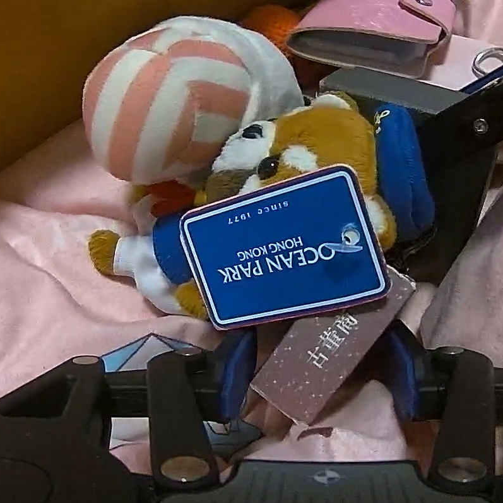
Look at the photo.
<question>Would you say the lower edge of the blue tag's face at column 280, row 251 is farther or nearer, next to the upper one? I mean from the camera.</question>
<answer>Farther.</answer>
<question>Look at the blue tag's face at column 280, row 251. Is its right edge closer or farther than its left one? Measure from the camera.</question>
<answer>Closer.</answer>
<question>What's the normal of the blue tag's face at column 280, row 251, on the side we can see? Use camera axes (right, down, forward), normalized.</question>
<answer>(-0.36, 0.16, -0.92)</answer>
